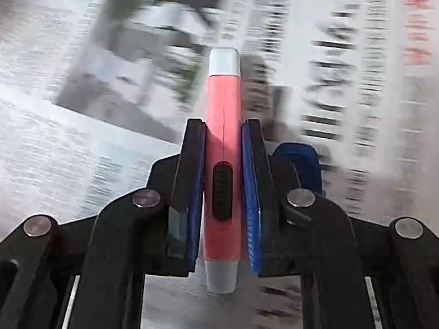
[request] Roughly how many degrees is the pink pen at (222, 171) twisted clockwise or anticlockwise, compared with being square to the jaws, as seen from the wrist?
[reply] Clockwise by 1°.
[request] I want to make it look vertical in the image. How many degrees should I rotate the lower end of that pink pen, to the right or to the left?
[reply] Turn it to the right by 1°.
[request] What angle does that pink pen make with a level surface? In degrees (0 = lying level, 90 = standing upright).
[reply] 7°.
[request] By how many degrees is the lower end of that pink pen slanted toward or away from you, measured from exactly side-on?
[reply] Toward me by 4°.
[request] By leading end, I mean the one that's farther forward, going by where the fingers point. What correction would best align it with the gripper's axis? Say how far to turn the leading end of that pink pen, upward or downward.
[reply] Turn it downward by 50°.
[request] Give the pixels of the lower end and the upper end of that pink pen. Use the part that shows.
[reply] (220, 293) and (224, 47)
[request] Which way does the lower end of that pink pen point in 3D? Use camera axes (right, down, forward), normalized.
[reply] [-0.02, 1.00, -0.08]
